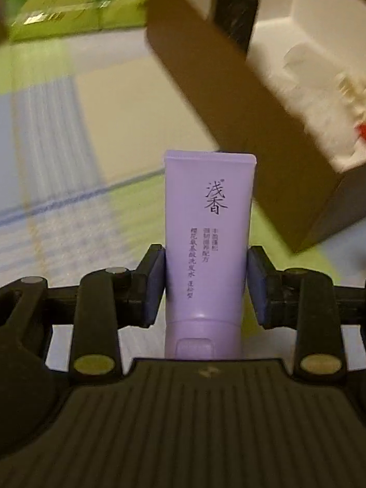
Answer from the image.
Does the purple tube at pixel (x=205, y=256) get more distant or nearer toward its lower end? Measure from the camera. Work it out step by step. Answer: Ends: lower (x=203, y=360); upper (x=207, y=151)
Axis, upper to lower (right, down, forward): x=-0.01, y=0.96, z=0.28
Result: more distant
